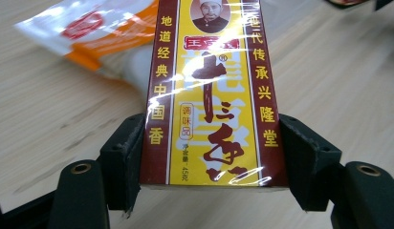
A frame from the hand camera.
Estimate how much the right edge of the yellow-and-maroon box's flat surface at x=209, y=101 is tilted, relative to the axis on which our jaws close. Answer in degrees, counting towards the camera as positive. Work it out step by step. Normal (right, down, forward): x=0.01, y=-0.41, z=-0.91
Line between the fingertips: x=1.00, y=0.00, z=0.03
Result: 1
